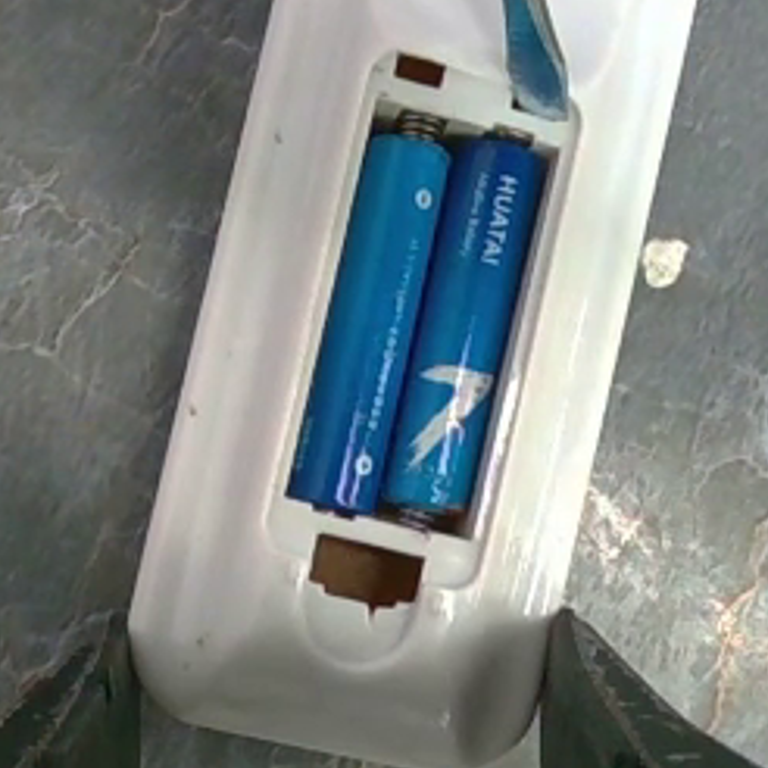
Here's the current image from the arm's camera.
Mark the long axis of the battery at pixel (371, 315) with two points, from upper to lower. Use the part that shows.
(416, 113) and (327, 509)
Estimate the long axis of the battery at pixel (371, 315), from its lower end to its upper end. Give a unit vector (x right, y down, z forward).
x=0.22, y=-0.97, z=0.08
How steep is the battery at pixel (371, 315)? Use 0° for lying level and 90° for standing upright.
1°
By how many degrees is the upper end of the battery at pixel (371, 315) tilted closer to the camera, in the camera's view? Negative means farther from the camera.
-8
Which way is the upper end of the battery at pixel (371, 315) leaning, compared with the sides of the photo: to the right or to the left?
right
